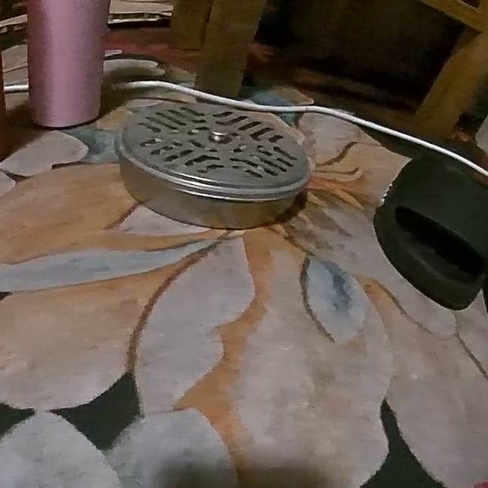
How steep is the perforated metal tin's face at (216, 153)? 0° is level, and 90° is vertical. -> 2°
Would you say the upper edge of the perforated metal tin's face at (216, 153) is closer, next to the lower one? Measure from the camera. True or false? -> false
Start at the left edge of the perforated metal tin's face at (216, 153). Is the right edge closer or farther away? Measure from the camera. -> farther away
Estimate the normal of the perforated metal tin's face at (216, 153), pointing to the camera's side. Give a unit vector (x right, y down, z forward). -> (0.24, -0.74, -0.63)
